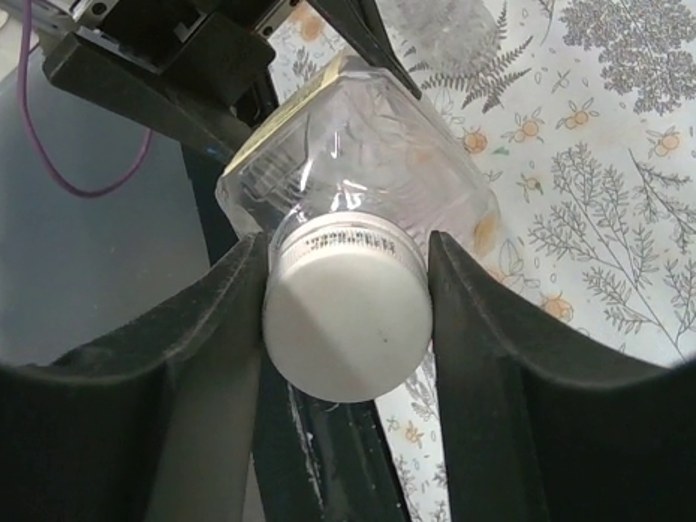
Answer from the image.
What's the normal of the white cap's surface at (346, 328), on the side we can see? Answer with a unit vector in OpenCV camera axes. x=0.04, y=0.42, z=-0.91
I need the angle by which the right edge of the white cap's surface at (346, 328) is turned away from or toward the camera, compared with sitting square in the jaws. 3° away.
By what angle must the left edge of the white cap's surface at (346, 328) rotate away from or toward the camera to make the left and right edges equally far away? Turn it 2° away from the camera.
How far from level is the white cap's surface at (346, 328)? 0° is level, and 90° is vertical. 49°.
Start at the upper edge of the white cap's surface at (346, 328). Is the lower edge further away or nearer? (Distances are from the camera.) Further away.
